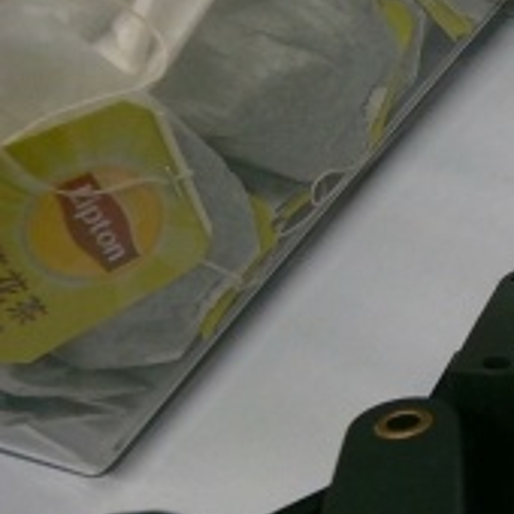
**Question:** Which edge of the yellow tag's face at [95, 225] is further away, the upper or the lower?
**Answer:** the lower edge

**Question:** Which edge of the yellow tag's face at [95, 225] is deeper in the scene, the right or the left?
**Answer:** the right edge

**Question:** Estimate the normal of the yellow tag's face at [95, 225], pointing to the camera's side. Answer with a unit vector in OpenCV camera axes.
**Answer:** x=0.63, y=0.36, z=-0.69

